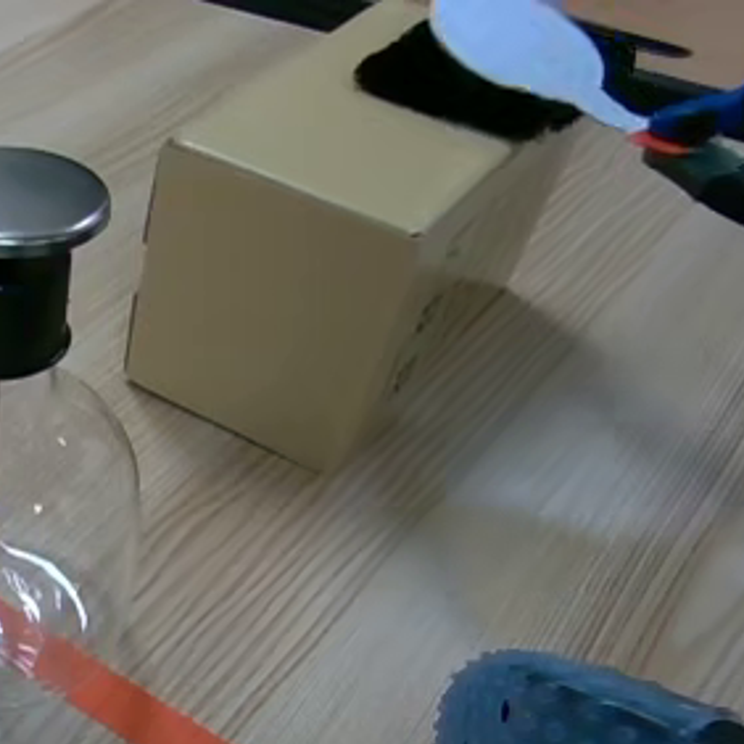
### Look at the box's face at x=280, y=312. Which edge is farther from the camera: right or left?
The left edge.

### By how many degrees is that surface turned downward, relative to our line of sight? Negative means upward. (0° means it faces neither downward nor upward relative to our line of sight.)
27

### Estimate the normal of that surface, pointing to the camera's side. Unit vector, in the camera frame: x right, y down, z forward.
(-0.39, 0.44, -0.81)

